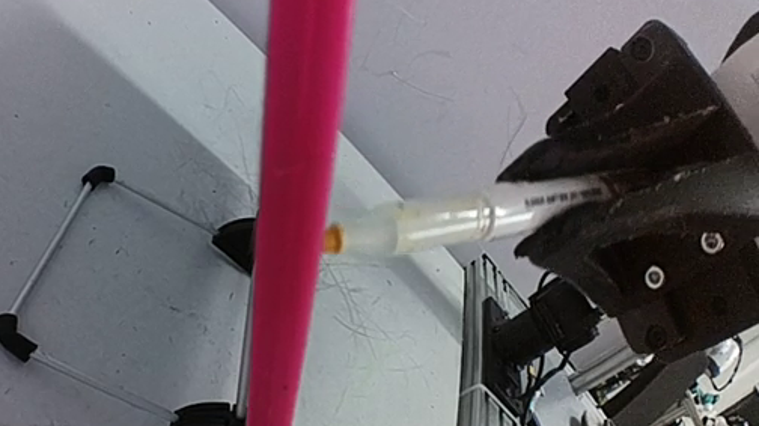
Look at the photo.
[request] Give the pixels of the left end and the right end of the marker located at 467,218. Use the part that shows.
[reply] 324,249 and 610,184
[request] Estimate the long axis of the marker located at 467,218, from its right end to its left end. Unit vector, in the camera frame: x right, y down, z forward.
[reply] x=-0.83, y=0.16, z=-0.53
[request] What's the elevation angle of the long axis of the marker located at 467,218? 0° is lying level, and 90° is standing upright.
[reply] 30 degrees
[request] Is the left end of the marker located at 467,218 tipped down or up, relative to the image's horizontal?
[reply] Down
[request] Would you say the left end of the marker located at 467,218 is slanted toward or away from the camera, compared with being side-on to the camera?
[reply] Toward
